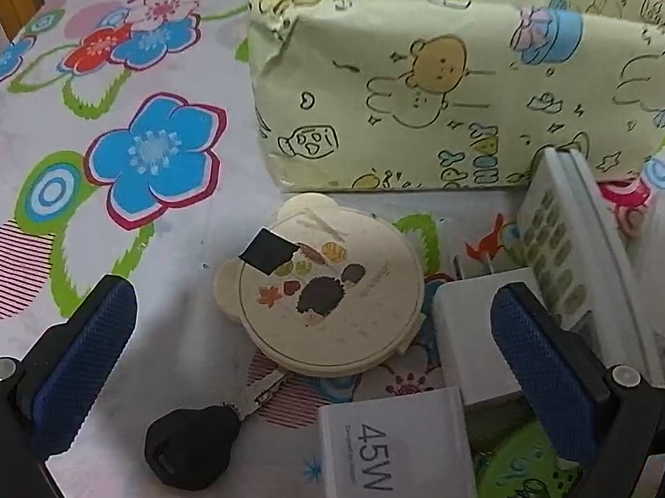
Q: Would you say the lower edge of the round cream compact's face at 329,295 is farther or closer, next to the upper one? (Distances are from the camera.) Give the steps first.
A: Normal (right, down, forward): x=-0.03, y=-0.50, z=-0.87
Result: Closer.
